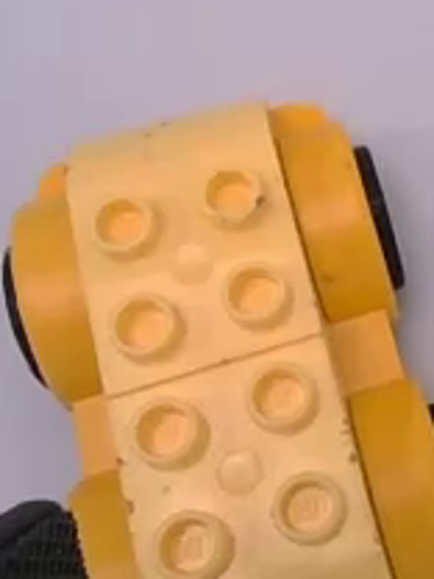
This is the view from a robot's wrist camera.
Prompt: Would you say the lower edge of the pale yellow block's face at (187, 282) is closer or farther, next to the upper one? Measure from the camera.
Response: Closer

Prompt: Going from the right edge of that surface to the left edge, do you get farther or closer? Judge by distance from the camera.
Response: Farther

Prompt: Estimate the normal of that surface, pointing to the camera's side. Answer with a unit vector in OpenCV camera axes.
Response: (-0.20, -0.27, -0.94)

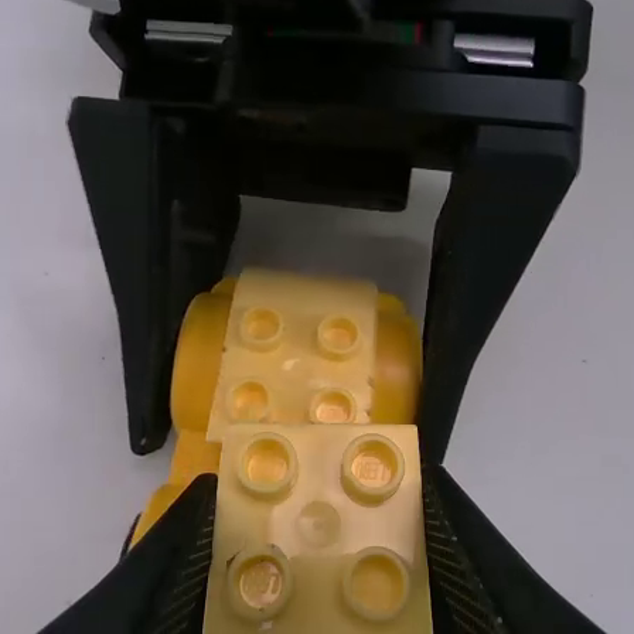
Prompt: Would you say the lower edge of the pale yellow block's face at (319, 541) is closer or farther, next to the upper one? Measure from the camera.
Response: Closer

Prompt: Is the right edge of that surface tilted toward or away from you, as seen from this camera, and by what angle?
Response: Toward me by 1 deg

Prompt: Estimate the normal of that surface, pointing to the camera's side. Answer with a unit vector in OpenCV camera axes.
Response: (-0.02, -0.50, -0.87)

